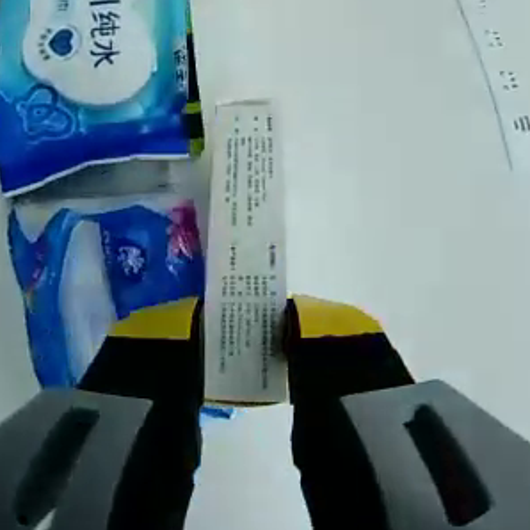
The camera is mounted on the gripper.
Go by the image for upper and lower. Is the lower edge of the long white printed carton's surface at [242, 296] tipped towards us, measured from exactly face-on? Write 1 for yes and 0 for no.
1
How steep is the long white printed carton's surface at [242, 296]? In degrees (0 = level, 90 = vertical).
21°.
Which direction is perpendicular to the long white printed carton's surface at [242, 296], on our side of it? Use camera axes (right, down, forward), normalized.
x=0.02, y=-0.23, z=-0.97
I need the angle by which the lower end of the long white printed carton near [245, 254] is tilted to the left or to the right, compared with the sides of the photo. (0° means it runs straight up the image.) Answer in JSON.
{"direction": "left", "degrees": 1}
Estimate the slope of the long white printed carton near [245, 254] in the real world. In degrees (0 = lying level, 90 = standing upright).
17°.
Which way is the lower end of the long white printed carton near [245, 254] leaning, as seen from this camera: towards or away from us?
Towards.
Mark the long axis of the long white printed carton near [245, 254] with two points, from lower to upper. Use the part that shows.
[242, 406] and [247, 100]
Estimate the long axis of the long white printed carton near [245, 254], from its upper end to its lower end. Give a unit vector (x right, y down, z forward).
x=0.01, y=0.98, z=-0.22
